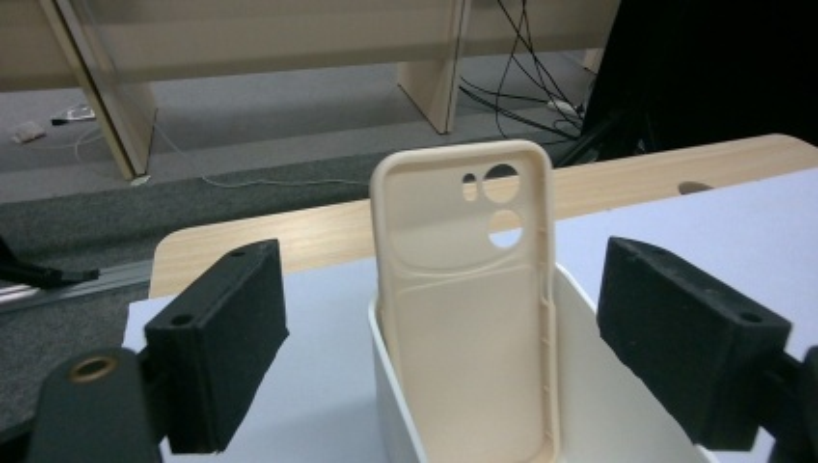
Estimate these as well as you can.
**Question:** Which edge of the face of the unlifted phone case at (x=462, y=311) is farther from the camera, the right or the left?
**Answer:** Right

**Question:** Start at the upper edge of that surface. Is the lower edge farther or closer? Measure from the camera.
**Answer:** Farther

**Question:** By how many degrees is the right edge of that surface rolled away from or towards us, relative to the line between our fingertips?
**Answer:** 14° away

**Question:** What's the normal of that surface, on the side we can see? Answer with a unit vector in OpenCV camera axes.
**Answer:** (0.25, 0.16, -0.95)

